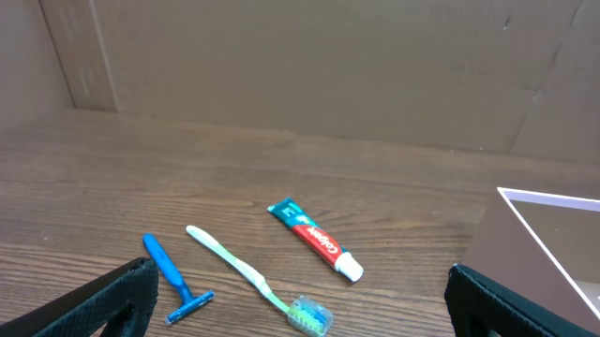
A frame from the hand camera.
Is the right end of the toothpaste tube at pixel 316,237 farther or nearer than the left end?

Nearer

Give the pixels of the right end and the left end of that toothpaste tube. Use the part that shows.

360,277 and 275,199

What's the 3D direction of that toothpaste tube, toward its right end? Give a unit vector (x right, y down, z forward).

[0.57, 0.39, -0.72]

